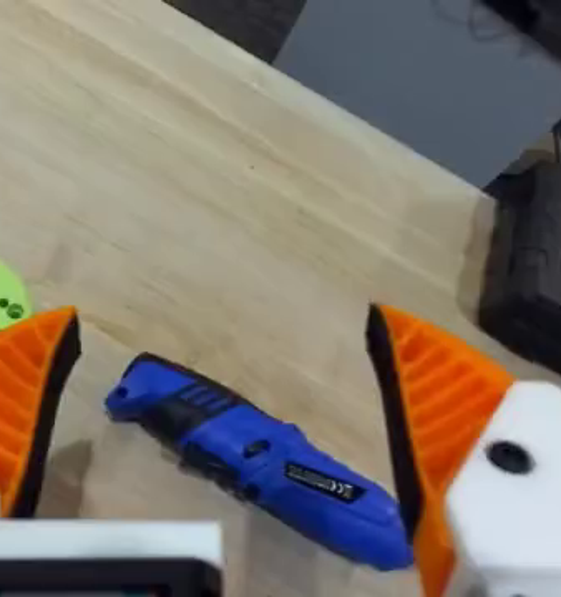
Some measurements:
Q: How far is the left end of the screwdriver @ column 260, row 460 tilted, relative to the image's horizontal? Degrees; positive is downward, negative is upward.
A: -34
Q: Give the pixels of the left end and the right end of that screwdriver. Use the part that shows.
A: column 124, row 370 and column 413, row 562
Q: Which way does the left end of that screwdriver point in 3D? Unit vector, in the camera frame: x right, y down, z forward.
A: (-0.84, -0.54, -0.02)
